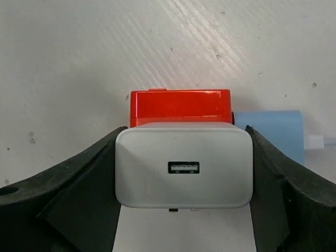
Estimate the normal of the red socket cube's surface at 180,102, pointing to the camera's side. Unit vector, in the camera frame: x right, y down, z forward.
x=-0.13, y=-0.01, z=-0.99

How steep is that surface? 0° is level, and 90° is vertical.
6°

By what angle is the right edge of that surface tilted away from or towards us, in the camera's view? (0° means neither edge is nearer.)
towards by 5°

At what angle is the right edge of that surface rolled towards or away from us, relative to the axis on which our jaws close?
towards by 2°

